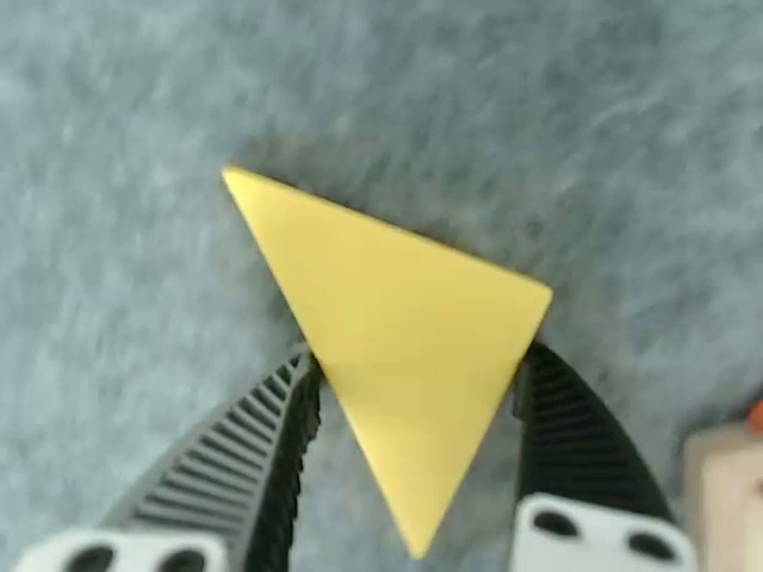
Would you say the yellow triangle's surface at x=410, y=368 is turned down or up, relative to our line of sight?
Down
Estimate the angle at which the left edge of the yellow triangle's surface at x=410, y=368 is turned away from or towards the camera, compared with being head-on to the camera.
4° towards the camera
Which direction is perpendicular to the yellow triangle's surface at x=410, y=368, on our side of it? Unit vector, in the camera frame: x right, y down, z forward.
[0.01, 0.27, -0.96]
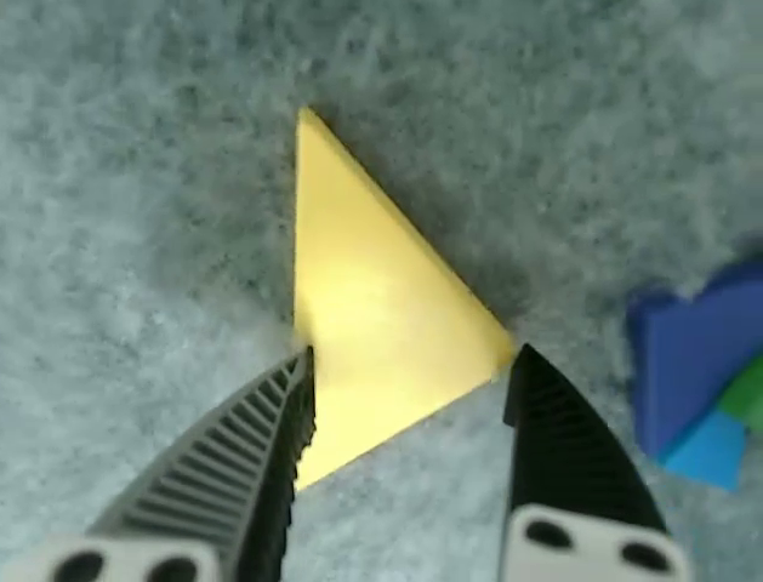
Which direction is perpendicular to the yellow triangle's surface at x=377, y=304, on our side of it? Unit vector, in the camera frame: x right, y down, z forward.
[0.06, 0.44, -0.90]
